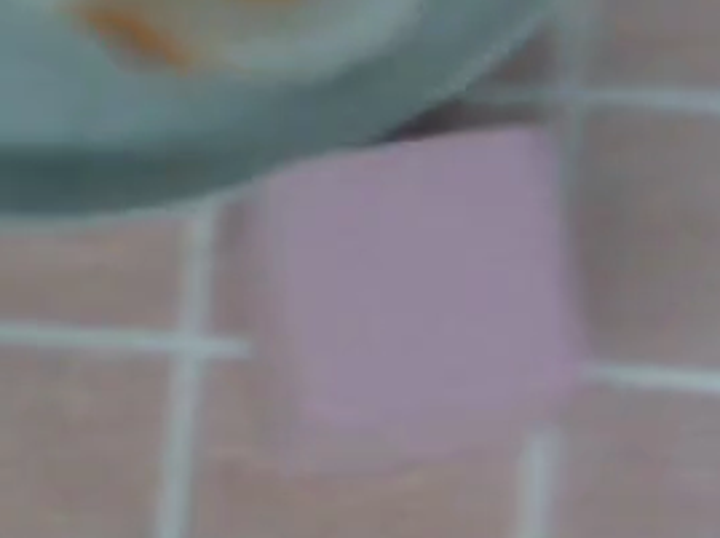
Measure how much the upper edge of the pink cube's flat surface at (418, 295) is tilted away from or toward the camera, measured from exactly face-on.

18° away.

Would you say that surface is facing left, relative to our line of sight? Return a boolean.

False

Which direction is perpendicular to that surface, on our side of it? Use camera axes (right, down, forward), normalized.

[0.16, -0.31, -0.94]

